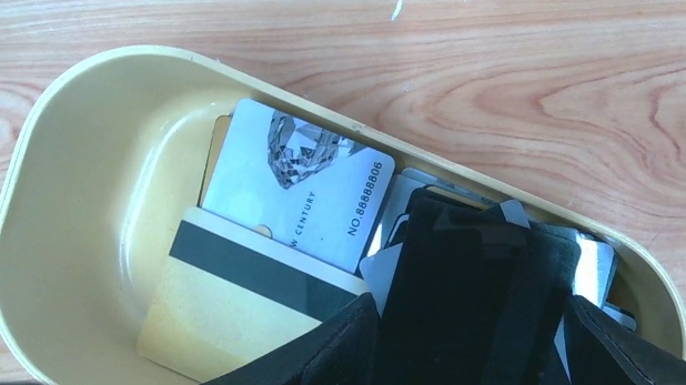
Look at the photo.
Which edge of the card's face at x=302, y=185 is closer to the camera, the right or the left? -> Right
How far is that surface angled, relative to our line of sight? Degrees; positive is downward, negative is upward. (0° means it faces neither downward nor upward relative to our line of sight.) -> -3
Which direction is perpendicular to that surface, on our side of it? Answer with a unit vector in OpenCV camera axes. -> (-0.30, -0.03, -0.95)
